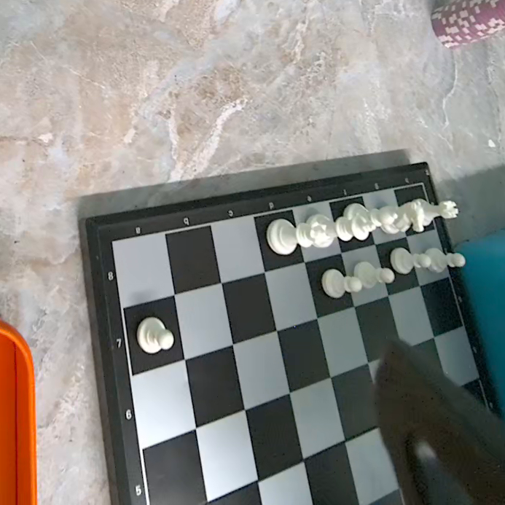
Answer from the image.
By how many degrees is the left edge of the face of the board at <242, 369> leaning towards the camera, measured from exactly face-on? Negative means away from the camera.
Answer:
33
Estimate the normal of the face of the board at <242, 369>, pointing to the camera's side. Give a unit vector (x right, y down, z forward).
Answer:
(0.56, -0.04, -0.83)
